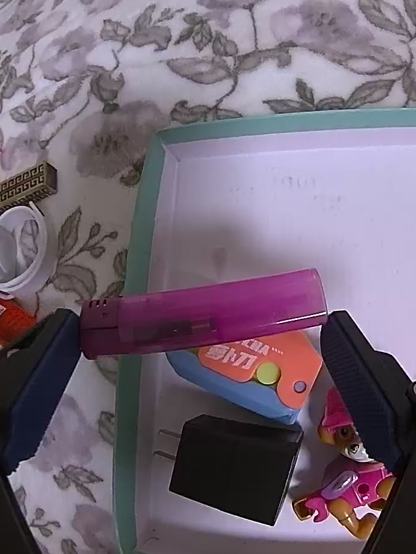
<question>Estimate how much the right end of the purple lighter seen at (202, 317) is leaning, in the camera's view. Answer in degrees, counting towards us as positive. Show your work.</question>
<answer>Ends: right (324, 294); left (79, 332)
Axis, left to right (right, down, forward): [0.98, -0.16, -0.06]
Result: 6</answer>
